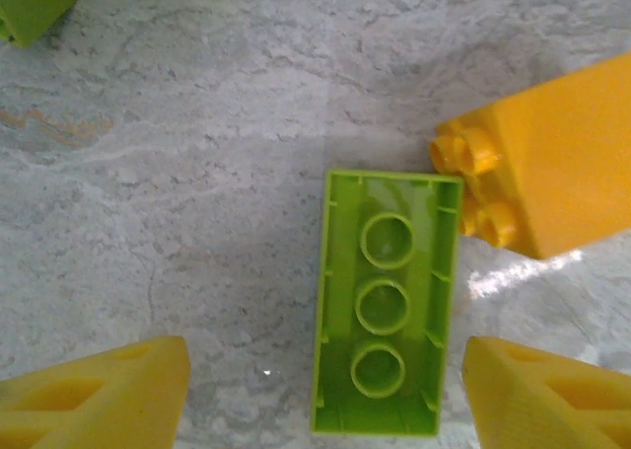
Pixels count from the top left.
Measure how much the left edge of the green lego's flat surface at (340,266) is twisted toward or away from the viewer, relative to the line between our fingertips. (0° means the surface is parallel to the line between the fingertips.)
0°
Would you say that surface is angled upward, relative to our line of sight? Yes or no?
No
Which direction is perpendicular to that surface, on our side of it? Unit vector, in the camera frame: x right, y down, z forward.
x=-0.03, y=0.19, z=-0.98
